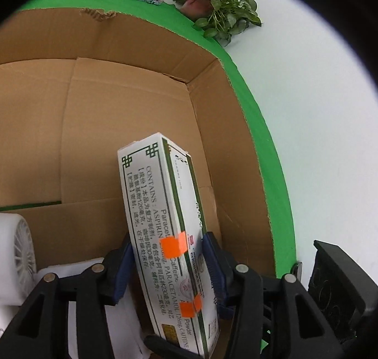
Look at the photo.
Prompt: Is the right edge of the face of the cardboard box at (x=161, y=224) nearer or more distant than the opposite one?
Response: Nearer

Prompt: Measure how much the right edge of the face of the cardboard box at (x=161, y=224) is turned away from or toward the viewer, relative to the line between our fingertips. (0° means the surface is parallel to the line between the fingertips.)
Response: 27° toward

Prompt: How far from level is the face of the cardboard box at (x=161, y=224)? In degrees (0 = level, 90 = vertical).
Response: 60°

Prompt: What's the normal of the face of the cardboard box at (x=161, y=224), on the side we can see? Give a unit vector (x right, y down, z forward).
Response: (-0.33, -0.05, -0.94)

